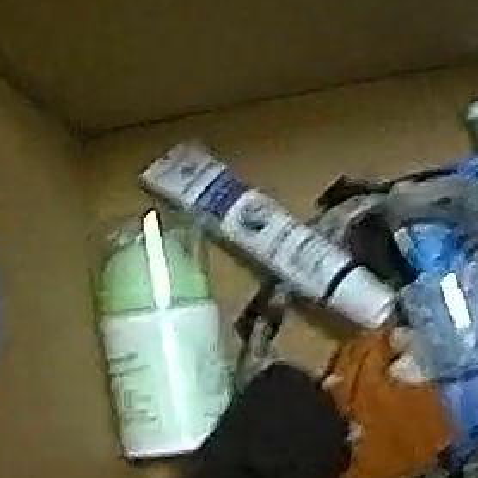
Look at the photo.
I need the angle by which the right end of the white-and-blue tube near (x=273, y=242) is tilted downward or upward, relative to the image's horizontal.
36 degrees downward
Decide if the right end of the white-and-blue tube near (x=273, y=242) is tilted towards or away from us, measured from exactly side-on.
towards us
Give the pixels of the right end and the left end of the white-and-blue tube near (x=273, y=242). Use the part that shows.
(x=394, y=327) and (x=155, y=155)
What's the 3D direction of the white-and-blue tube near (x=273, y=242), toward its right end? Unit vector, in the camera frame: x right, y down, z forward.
[0.76, 0.56, -0.33]
